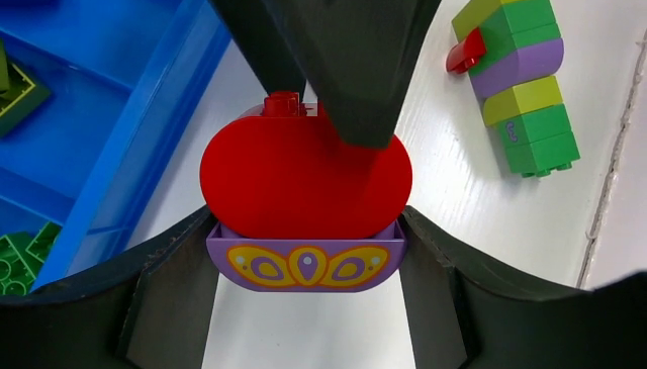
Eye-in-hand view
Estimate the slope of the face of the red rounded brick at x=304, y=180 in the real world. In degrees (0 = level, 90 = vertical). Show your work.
Normal (right, down, forward): (-0.03, 0.32, -0.95)
Up: (0.09, -0.03, -1.00)
Result: 21 degrees
